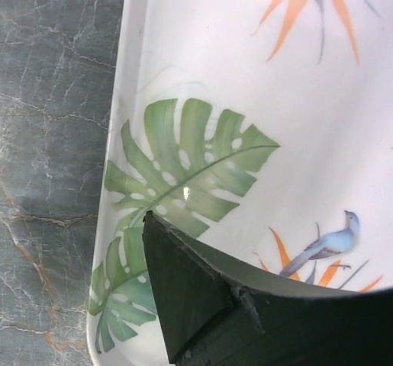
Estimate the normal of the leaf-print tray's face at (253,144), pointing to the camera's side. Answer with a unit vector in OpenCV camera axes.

[0.23, 0.08, -0.97]

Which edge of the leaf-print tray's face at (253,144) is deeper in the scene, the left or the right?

Right

